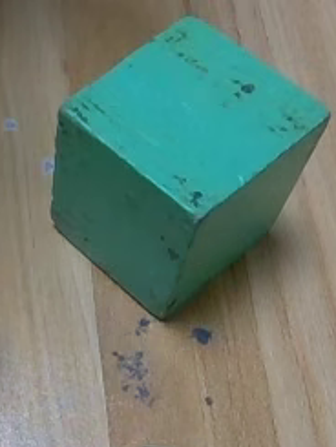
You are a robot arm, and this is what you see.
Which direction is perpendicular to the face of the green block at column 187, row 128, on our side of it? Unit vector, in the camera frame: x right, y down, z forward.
[0.16, -0.61, -0.78]

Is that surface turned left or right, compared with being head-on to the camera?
right

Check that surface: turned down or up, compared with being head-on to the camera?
up

